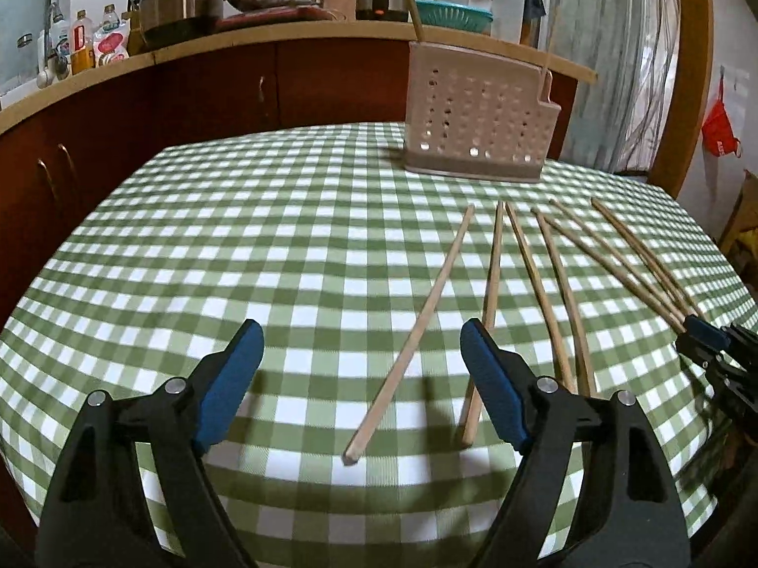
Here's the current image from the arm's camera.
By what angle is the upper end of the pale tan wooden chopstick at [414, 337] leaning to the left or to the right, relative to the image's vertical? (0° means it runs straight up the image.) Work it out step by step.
Ends: upper [471, 204]; lower [345, 463]
Result: right by 26°

